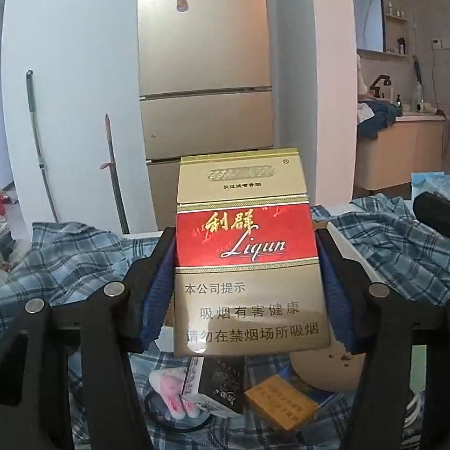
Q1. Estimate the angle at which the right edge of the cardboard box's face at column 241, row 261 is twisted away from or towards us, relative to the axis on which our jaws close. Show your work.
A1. Normal (right, down, forward): (-0.12, -0.34, -0.93)
Line between the fingertips: (1.00, 0.01, -0.06)
Result: 4 degrees towards us

